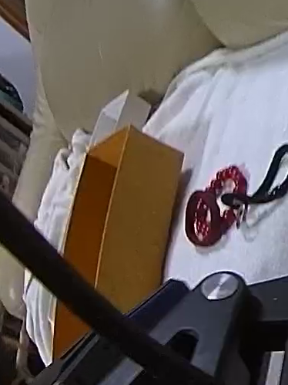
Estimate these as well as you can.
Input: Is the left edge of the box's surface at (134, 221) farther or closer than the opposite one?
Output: Closer
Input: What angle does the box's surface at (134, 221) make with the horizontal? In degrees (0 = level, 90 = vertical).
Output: 88°
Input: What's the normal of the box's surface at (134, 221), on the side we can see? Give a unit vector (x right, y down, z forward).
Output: (0.34, -0.08, -0.94)
